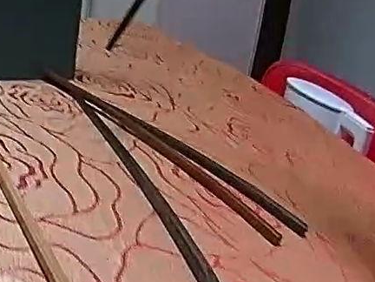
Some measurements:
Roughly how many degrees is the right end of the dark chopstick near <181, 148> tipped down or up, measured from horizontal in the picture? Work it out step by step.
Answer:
Ends: right <307, 232>; left <45, 79>
Result: 30° down.
